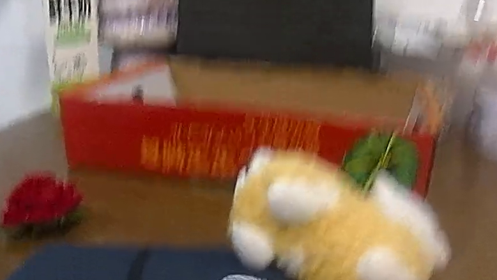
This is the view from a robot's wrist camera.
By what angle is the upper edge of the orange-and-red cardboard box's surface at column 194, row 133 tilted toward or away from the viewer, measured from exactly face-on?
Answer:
19° toward the viewer.
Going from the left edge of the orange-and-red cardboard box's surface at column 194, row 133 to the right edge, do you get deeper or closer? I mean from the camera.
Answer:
Closer.
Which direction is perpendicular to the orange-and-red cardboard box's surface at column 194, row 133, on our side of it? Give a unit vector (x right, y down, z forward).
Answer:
x=-0.29, y=0.32, z=-0.90
